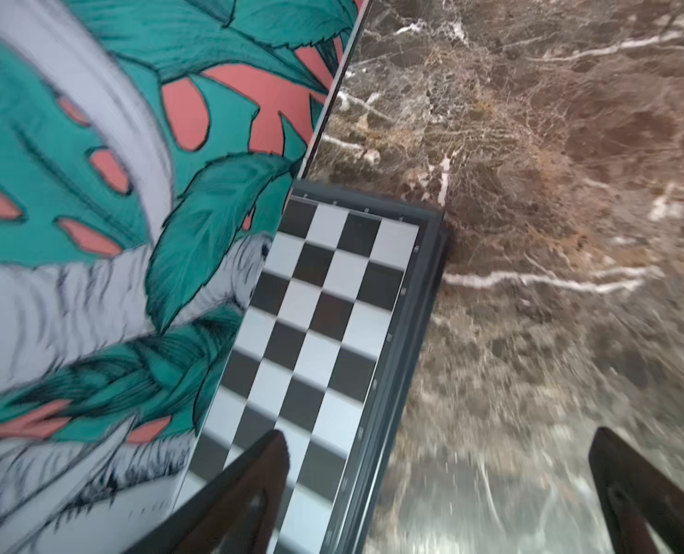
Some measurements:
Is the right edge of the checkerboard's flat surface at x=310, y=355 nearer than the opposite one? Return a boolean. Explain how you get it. Normal (right, down, forward): [-0.50, -0.21, -0.84]
Result: true
